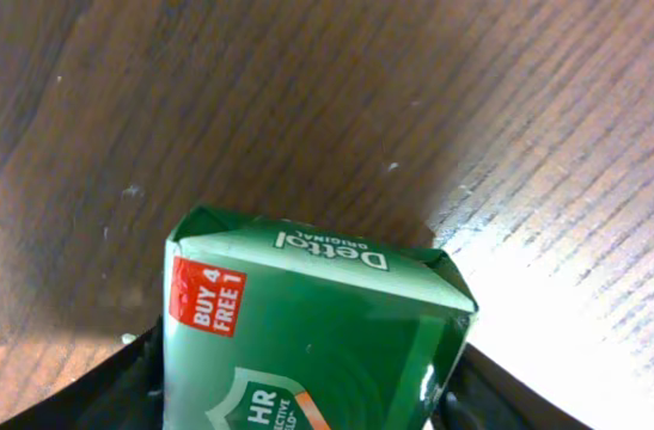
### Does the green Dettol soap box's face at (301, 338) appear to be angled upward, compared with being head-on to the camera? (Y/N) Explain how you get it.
Normal (right, down, forward): (0.03, 0.24, -0.97)
Result: N

